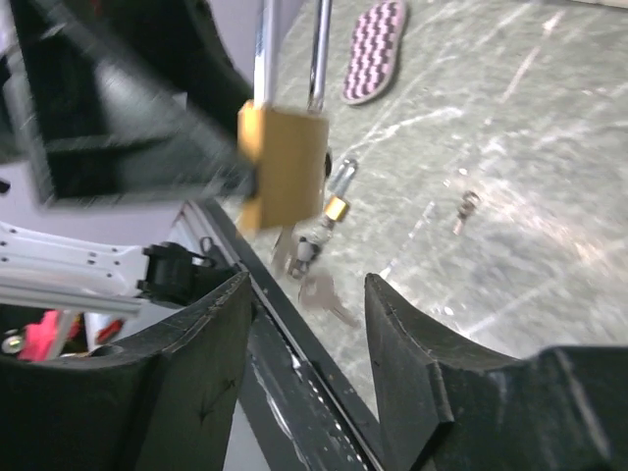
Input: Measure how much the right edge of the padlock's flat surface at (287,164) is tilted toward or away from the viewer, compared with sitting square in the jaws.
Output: away by 58 degrees
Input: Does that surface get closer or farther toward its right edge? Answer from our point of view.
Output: farther
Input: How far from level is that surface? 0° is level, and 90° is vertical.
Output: 75 degrees
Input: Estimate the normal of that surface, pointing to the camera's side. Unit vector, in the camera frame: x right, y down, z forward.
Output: (0.83, 0.12, -0.54)
